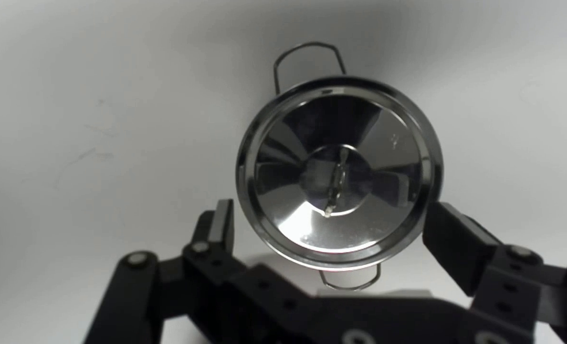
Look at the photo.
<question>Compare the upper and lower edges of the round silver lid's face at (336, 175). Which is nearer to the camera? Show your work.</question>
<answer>Normal (right, down, forward): (-0.03, 0.28, -0.96)
Result: Upper.</answer>
